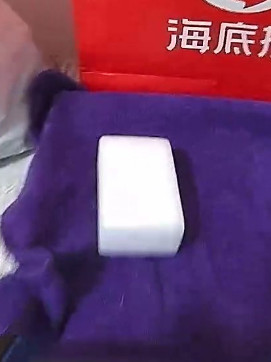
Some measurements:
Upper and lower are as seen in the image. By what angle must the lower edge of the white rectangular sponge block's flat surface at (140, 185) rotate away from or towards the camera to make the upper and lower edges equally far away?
turn it away from the camera by 39 degrees
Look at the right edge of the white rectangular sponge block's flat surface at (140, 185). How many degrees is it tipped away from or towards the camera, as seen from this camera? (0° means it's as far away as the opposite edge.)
away by 7 degrees
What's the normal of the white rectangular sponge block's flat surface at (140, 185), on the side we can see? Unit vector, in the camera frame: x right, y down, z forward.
[0.09, -0.63, -0.77]
